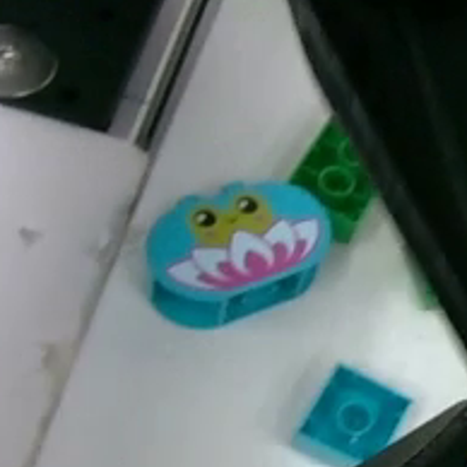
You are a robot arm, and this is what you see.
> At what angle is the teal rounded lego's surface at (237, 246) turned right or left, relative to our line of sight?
5° right.
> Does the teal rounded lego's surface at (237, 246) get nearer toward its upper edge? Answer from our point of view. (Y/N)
N
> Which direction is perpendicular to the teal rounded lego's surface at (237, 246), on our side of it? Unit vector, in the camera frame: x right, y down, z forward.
x=0.07, y=-0.43, z=-0.90
